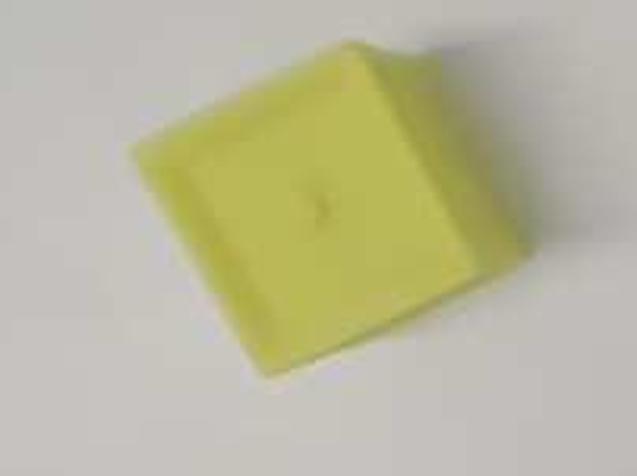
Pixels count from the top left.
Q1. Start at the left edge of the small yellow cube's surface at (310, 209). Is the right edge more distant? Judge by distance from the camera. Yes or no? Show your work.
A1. Normal (right, down, forward): [-0.33, 0.04, -0.94]
Result: no

